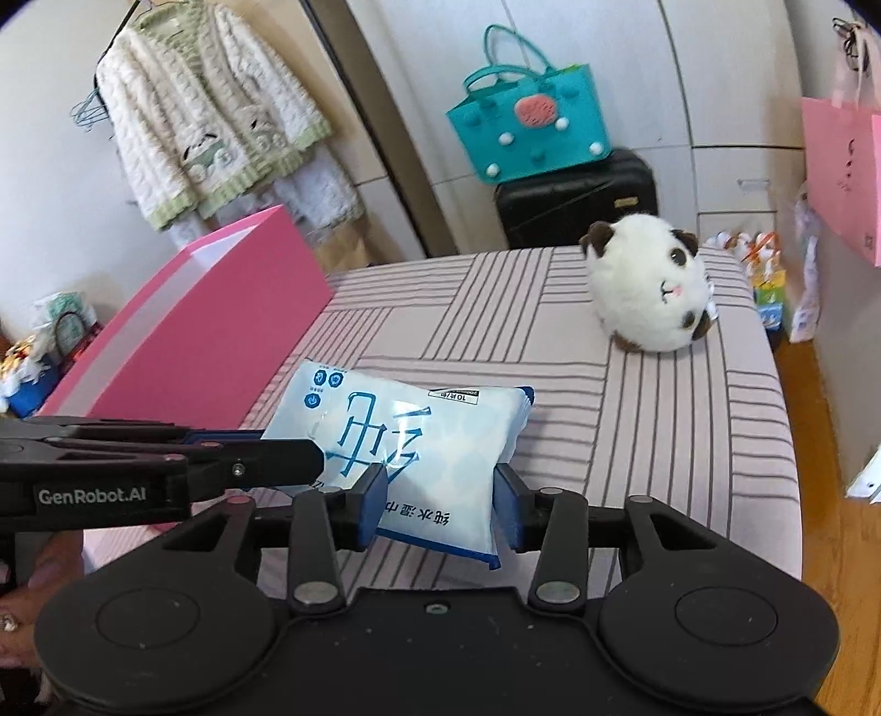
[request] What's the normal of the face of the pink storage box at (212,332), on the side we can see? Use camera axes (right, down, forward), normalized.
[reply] [0.89, 0.00, -0.46]
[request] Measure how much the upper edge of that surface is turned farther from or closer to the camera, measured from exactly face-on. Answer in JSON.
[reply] {"direction": "farther", "degrees": 4}
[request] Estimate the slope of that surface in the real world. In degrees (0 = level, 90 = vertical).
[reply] 90°
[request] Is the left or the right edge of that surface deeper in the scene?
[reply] right
